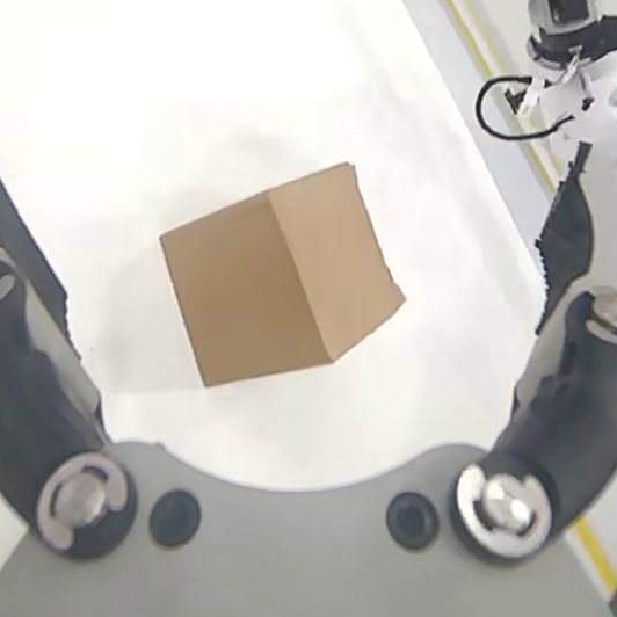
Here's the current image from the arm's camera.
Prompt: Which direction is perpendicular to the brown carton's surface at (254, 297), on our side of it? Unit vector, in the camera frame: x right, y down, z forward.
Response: [-0.49, 0.38, -0.79]

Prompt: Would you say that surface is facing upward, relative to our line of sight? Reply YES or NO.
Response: NO

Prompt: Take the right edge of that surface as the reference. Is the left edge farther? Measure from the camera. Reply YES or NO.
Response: YES

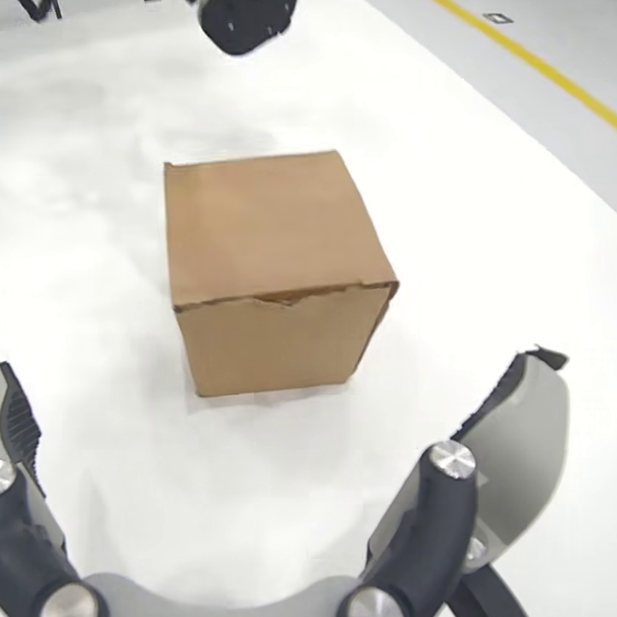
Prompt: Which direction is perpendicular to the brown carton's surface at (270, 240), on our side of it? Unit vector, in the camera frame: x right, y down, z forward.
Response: [0.10, -0.55, -0.83]

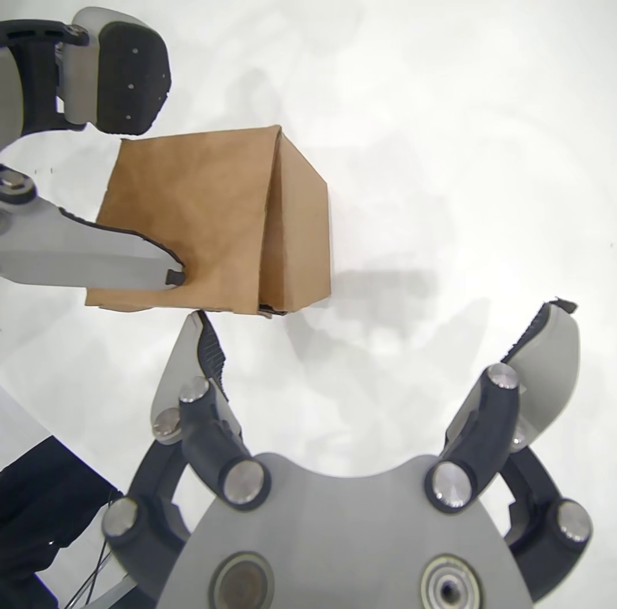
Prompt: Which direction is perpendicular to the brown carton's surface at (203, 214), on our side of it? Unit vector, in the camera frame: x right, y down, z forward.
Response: [-0.29, -0.12, -0.95]

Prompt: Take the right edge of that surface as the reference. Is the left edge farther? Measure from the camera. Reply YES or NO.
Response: YES

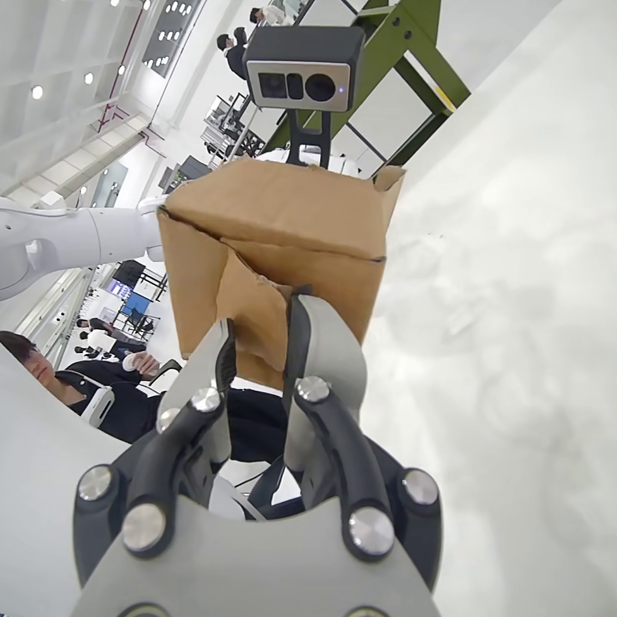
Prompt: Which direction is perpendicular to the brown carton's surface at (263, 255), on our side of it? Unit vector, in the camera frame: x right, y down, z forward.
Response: [-0.12, 0.45, -0.88]

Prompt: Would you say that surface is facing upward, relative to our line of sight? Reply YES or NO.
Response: NO

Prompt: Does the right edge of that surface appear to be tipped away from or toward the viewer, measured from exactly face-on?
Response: Toward the viewer

